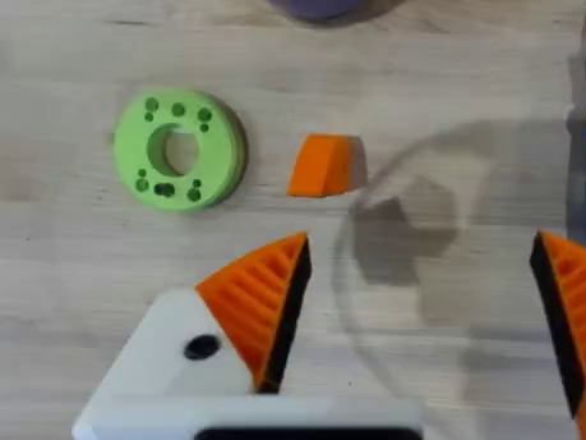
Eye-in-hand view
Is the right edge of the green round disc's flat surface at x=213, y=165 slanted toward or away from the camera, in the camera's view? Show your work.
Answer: Normal (right, down, forward): (-0.28, 0.10, -0.96)
Result: Toward.
